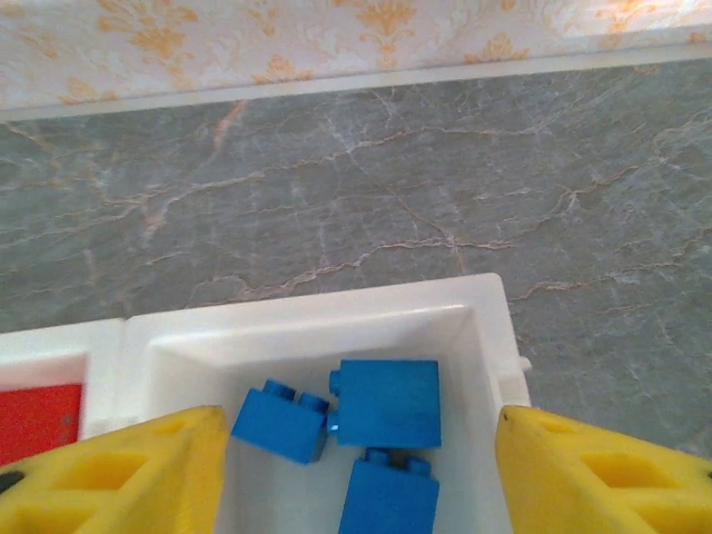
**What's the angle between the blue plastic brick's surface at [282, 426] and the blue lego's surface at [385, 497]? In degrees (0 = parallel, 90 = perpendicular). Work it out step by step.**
Normal (right, down, forward): [-0.06, -0.31, -0.95]
Other normal: [-0.09, -0.36, -0.93]
Result: 4 degrees.

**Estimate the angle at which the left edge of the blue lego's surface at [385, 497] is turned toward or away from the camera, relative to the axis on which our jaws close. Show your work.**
Normal (right, down, forward): [-0.09, -0.36, -0.93]
Line between the fingertips: [1.00, 0.00, -0.01]
Result: 5 degrees away.

